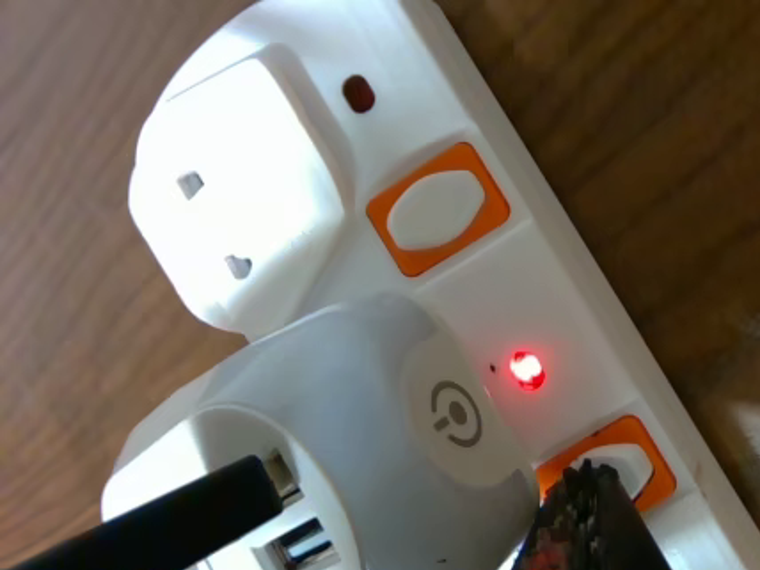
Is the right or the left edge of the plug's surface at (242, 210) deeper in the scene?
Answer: the left edge
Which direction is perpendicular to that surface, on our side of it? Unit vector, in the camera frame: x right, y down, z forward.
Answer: x=-0.59, y=0.18, z=-0.79
